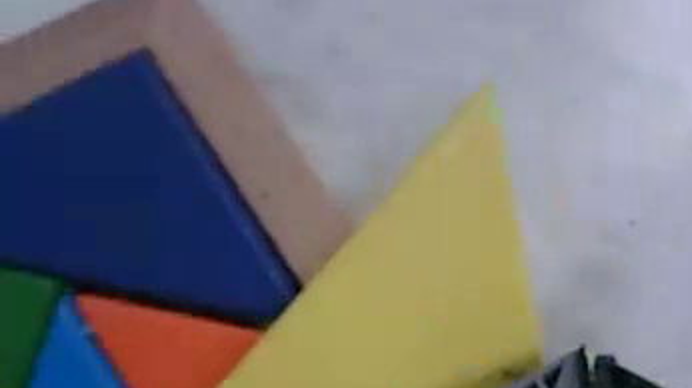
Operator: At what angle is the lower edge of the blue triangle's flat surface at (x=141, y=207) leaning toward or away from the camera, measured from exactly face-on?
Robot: toward by 6 degrees
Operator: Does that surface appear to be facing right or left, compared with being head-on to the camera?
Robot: left
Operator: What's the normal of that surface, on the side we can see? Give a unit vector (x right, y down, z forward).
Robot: x=-0.13, y=-0.10, z=-0.99
